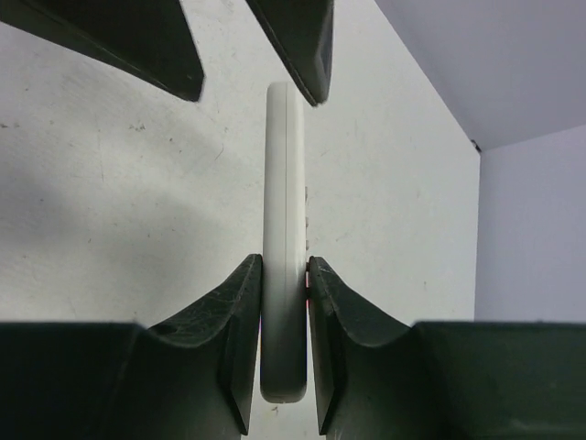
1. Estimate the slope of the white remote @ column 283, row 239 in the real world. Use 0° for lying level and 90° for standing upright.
6°.
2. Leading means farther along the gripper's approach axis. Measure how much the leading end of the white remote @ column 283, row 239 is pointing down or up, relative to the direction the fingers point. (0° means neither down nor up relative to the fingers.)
21° up.
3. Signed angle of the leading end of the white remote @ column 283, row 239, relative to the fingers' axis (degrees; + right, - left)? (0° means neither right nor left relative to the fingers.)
-1
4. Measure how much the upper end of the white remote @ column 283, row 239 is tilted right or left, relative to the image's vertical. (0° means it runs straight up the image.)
1° left.
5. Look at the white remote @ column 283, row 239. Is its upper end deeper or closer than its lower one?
Deeper.
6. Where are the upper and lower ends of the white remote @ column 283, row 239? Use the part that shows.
column 281, row 82 and column 285, row 402
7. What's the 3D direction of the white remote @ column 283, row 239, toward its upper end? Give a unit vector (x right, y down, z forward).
[-0.02, -0.94, 0.33]
